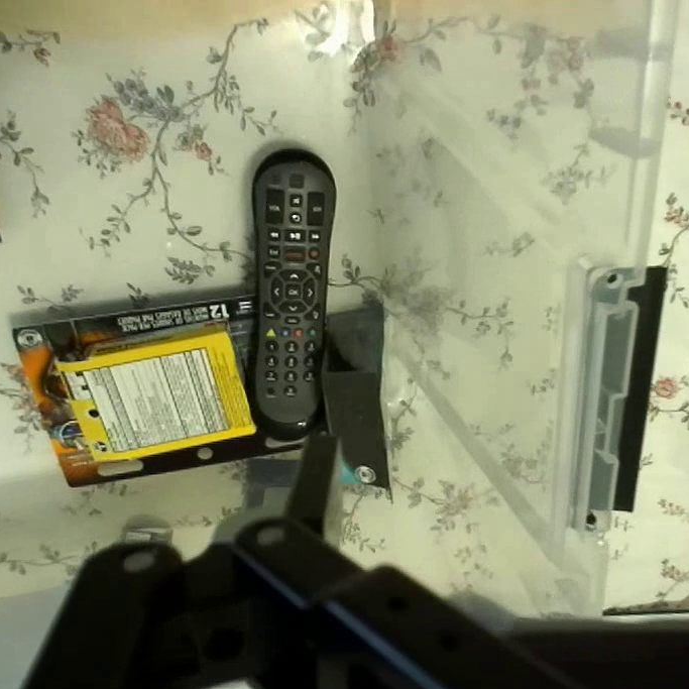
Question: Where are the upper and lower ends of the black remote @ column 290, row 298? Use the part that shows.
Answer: column 297, row 150 and column 283, row 441

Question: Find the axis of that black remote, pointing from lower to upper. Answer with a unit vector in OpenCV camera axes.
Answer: [0.07, -0.94, -0.34]

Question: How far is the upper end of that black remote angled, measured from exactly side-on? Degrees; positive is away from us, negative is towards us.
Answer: -18

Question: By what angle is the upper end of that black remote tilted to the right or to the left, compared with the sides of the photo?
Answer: Right by 3 degrees

